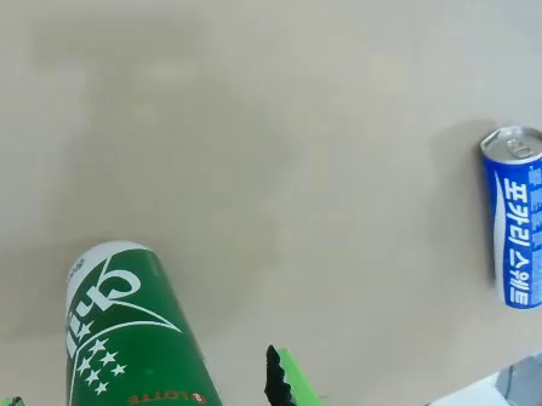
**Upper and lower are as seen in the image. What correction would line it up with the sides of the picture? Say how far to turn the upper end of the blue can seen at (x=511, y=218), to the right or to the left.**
Turn it to the right by 4°

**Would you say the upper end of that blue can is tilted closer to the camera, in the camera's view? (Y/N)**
Y

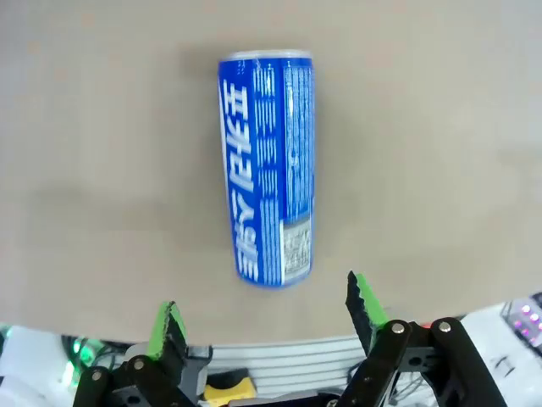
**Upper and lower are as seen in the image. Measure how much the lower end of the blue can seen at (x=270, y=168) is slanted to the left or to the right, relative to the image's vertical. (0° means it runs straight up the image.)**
To the right by 2°

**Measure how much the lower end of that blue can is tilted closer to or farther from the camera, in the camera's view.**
Farther from the camera by 20°

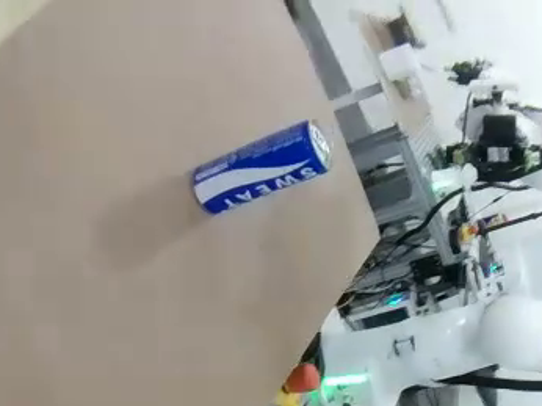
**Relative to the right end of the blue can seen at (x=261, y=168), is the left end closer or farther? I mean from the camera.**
Farther

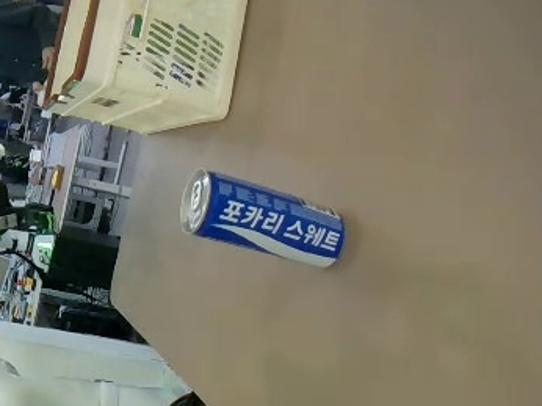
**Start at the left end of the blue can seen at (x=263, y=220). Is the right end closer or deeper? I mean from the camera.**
Deeper

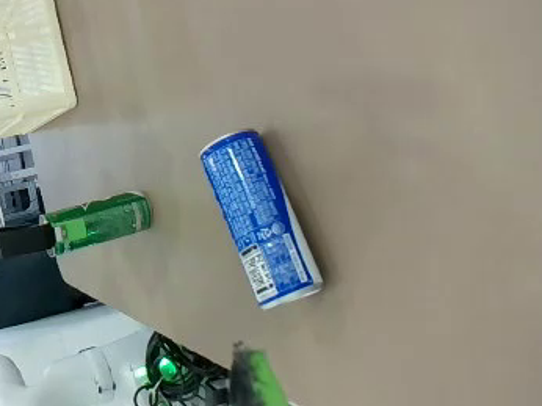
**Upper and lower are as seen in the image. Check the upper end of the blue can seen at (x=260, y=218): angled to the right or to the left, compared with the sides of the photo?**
To the left

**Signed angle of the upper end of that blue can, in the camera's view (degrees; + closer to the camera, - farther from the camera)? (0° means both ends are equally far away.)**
-11

